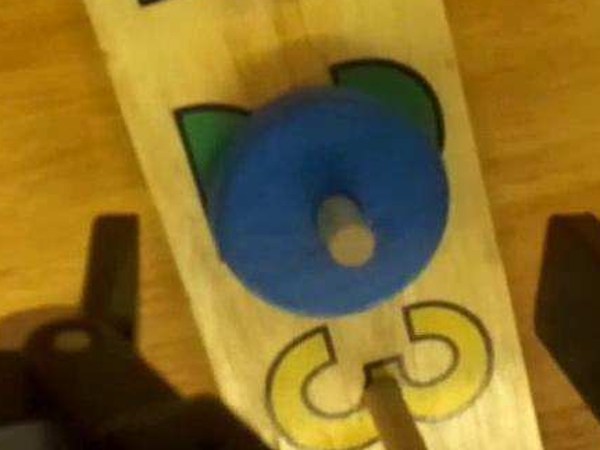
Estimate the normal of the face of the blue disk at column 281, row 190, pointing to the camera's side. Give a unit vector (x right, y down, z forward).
x=0.14, y=0.36, z=-0.92
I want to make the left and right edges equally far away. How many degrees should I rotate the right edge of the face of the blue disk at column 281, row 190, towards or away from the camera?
Turn it towards the camera by 8°
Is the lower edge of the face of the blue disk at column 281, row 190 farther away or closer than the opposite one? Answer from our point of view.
Farther away
